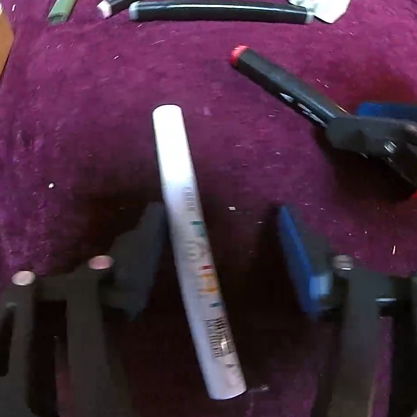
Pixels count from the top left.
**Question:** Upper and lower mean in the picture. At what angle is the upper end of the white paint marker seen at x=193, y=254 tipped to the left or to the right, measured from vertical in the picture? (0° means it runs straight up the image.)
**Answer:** 12° left

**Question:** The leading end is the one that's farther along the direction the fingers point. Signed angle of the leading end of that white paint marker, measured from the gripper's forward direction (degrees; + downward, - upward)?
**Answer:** -44

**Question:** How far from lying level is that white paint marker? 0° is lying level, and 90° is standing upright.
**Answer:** 1°

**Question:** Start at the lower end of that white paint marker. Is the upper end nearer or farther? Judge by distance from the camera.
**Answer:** farther

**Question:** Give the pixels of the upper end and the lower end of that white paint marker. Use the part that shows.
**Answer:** x=166, y=105 and x=230, y=398

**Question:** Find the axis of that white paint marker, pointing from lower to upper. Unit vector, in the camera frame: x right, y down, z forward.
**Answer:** (-0.21, -0.94, 0.28)

